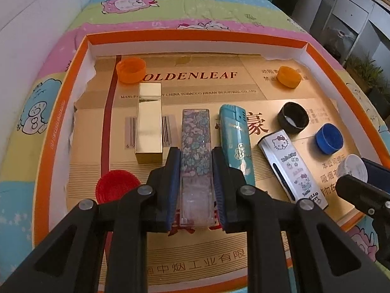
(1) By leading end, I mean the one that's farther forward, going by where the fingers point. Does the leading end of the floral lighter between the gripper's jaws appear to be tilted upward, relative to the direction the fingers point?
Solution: yes
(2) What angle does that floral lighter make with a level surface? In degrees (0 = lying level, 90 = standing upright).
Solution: 6°
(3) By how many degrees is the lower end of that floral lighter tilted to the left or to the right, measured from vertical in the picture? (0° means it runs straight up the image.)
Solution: 1° to the right
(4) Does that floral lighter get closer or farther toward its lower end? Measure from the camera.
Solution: closer
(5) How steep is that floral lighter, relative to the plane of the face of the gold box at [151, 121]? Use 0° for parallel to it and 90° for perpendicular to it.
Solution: 1°
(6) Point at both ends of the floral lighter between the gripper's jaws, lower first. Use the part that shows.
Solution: [197, 228] and [195, 108]
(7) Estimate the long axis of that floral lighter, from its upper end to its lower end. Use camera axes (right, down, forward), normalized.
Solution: (0.02, 0.92, -0.40)
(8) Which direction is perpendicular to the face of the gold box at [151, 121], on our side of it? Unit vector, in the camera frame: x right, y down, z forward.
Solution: (0.15, -0.42, -0.90)
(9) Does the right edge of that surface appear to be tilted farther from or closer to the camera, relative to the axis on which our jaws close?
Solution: farther from the camera
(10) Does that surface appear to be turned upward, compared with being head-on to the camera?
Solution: yes
